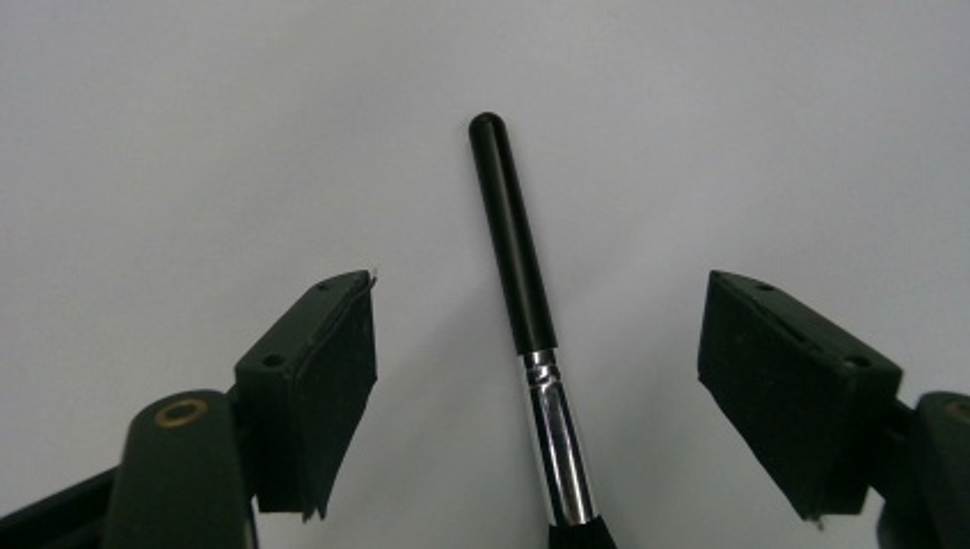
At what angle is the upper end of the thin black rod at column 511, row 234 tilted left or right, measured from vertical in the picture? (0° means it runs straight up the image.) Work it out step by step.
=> Ends: upper column 482, row 113; lower column 540, row 351
Result: left by 14°
